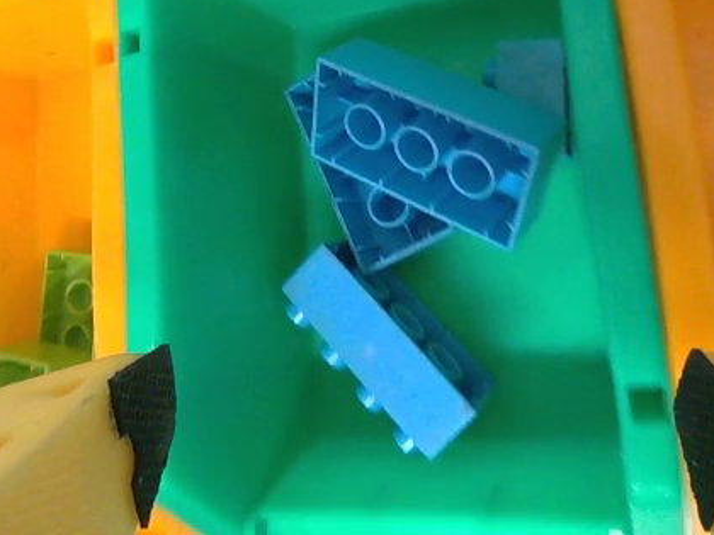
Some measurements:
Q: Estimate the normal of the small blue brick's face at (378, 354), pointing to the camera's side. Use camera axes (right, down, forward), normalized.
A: (-0.37, 0.04, -0.93)
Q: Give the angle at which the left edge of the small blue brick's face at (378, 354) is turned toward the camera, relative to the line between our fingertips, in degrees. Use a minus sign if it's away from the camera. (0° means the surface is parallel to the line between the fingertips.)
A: -17
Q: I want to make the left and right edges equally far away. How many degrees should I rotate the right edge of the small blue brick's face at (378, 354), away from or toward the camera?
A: Turn it 20° away from the camera
